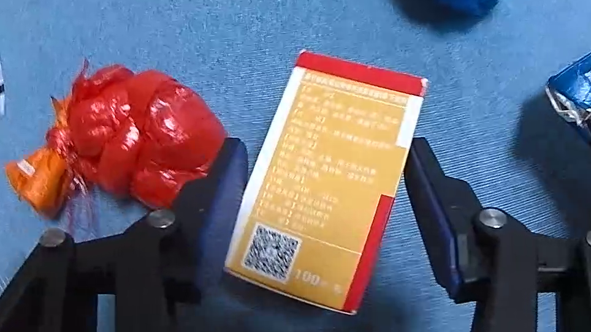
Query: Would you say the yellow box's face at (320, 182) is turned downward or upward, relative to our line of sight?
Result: up
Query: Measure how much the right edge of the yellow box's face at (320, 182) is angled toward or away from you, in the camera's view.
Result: 7° toward
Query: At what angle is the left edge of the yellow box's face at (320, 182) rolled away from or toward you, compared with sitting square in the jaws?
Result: 8° away
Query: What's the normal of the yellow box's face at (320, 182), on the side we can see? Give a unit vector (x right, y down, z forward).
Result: (-0.19, -0.22, -0.96)
